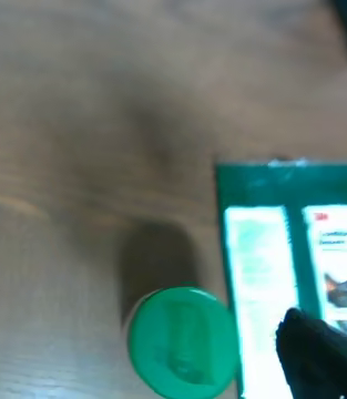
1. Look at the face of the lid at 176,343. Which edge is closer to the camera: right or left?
left
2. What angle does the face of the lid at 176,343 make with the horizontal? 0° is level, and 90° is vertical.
5°
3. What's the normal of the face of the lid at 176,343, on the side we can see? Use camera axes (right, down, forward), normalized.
[0.27, -0.33, -0.91]
